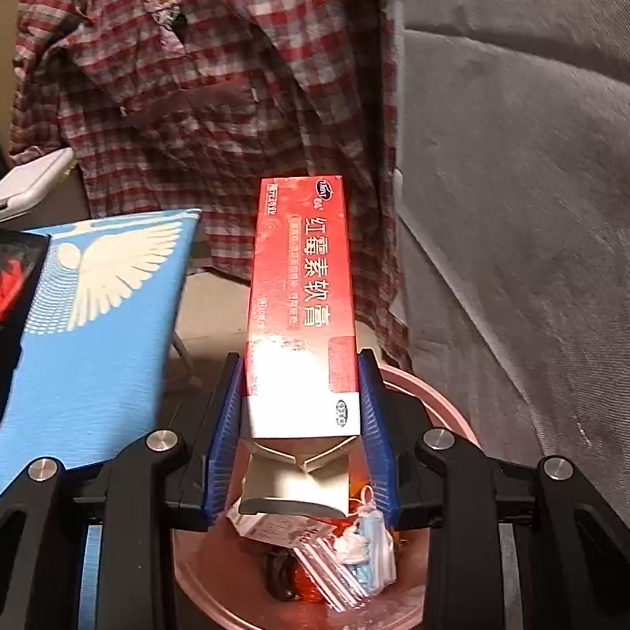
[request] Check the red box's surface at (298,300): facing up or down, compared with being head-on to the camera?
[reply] up
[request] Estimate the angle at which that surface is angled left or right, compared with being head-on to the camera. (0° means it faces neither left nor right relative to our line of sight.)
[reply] 7° left
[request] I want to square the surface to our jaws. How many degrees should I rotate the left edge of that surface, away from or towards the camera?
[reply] turn it 6° towards the camera
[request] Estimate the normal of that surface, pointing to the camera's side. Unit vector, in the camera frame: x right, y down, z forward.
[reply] x=-0.07, y=-0.48, z=-0.87
